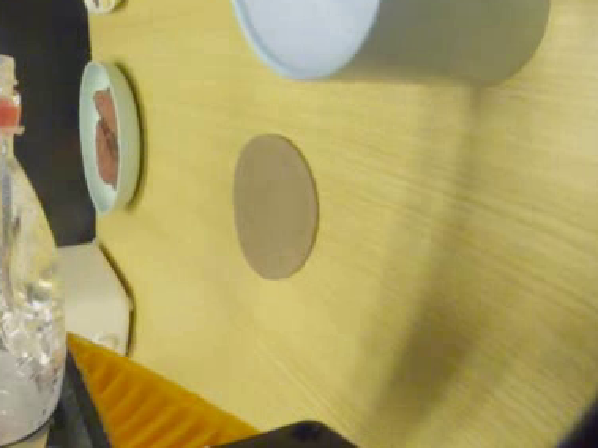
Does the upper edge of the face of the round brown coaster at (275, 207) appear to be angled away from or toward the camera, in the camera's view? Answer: toward the camera
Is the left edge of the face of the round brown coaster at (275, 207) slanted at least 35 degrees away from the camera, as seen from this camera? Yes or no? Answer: yes
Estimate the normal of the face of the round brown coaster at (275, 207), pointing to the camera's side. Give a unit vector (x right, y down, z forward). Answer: x=-0.81, y=0.12, z=-0.58
